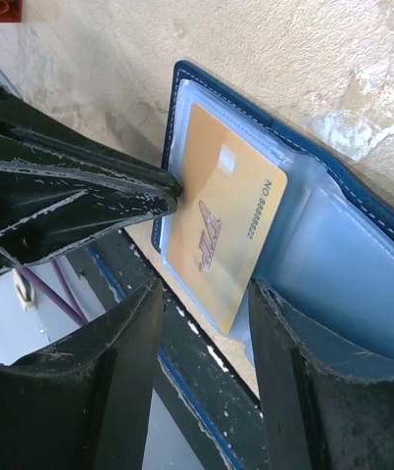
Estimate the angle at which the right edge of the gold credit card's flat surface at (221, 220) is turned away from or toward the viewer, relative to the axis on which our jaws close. Toward the viewer by 54 degrees.
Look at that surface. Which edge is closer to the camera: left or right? The right edge.
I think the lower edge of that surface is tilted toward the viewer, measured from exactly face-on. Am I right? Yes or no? No.
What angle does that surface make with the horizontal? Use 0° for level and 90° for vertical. 2 degrees.
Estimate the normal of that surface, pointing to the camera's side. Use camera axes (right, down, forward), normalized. x=-0.83, y=0.25, z=-0.50
